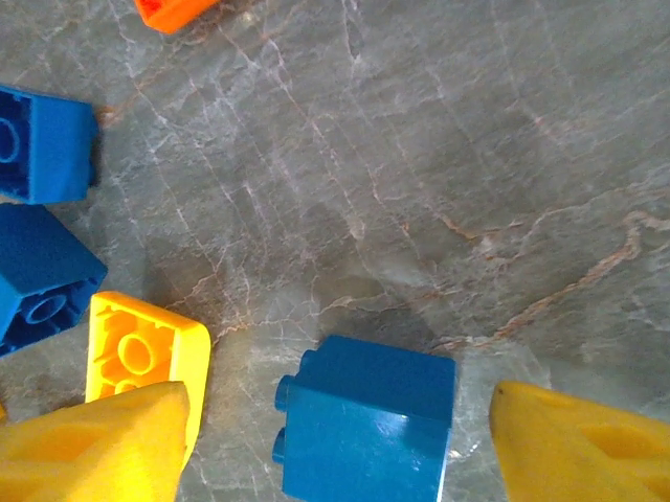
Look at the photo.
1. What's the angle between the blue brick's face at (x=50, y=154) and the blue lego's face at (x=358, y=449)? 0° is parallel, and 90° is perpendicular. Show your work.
Normal (right, down, forward): (0.92, 0.28, -0.26)
Other normal: (-0.31, 0.21, -0.93)
Result: 89°
